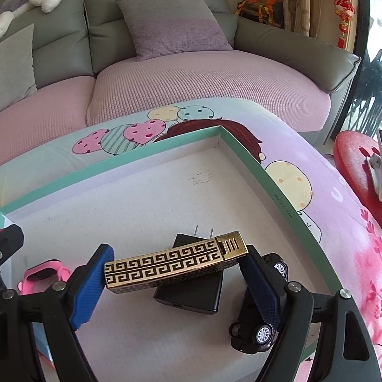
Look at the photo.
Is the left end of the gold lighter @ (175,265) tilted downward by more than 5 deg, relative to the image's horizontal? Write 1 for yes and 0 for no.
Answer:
1
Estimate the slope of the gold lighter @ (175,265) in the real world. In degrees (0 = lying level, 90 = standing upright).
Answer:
6 deg
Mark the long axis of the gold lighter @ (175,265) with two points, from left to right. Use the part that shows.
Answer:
(104,281) and (245,243)
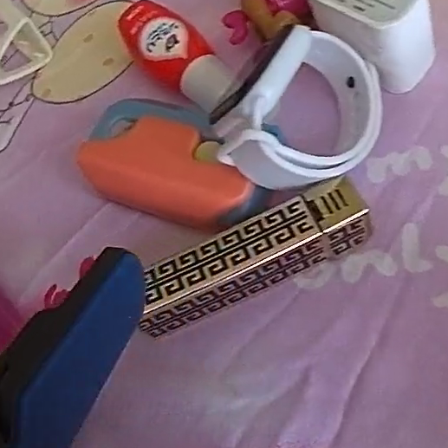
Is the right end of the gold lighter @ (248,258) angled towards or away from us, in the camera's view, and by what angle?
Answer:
4 deg towards
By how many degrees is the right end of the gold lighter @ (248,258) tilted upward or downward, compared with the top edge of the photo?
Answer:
26 deg up
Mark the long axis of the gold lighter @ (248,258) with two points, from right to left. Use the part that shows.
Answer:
(363,199) and (133,313)
